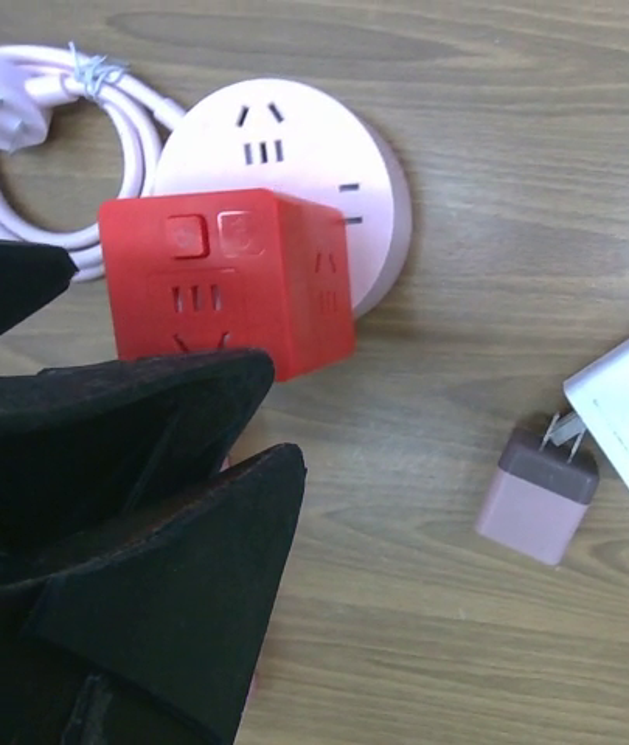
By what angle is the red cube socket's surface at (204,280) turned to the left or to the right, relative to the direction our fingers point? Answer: To the left by 7°
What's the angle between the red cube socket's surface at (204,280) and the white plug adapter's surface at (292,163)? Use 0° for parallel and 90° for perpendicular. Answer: 1°
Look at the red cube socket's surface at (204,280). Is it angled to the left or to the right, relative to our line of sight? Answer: To the left
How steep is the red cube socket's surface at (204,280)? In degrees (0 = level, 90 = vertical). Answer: 1°
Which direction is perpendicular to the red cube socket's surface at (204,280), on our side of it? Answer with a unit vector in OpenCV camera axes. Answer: (-0.37, 0.17, -0.91)
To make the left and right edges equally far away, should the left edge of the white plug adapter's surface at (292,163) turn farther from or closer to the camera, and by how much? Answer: Turn it closer to the camera by 23°
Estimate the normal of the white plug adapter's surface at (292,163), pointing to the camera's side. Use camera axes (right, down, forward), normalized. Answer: (-0.37, 0.15, -0.92)
